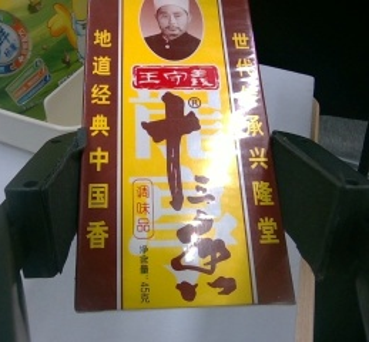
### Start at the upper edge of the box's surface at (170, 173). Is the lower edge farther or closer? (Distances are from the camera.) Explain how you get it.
Normal (right, down, forward): [0.15, -0.31, -0.94]
Result: Closer.

